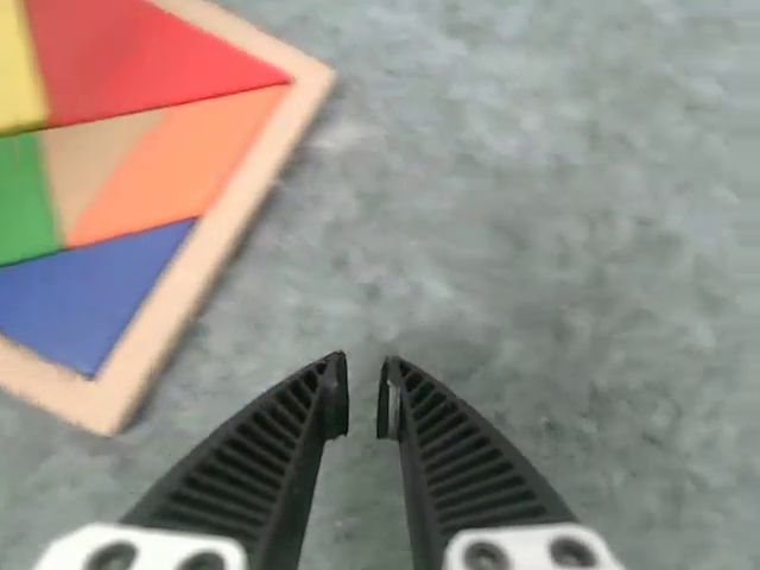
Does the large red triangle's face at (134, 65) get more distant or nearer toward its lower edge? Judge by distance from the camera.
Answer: nearer
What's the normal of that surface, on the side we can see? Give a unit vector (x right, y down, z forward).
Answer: [0.17, -0.23, -0.96]
